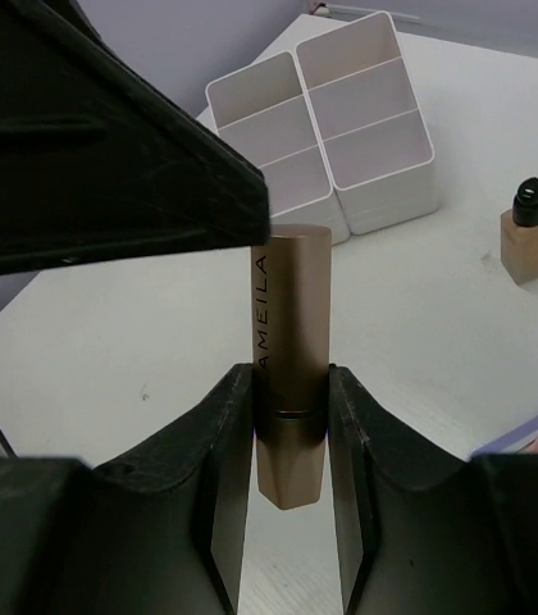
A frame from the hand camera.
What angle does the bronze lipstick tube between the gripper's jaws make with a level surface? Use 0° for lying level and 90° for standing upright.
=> 44 deg
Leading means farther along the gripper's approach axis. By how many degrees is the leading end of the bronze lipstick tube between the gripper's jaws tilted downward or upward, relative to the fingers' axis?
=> 56 deg up
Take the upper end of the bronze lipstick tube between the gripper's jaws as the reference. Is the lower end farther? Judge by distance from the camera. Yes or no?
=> yes
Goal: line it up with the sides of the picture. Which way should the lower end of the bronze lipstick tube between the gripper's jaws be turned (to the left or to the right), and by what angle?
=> 0 deg
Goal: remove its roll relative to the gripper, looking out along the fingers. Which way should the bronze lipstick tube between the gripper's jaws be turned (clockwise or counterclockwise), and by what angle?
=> turn it 1 deg CCW
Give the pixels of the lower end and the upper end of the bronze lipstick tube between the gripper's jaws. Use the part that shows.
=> (290, 509) and (291, 224)
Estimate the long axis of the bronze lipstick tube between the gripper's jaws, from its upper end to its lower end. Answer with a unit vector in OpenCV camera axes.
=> x=0.01, y=0.96, z=0.27
